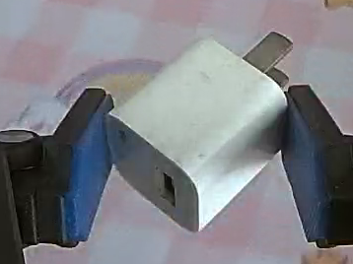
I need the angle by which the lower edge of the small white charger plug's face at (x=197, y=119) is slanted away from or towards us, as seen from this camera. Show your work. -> Normal (right, down, forward): (-0.05, -0.55, -0.84)
Result: Towards by 34 degrees.
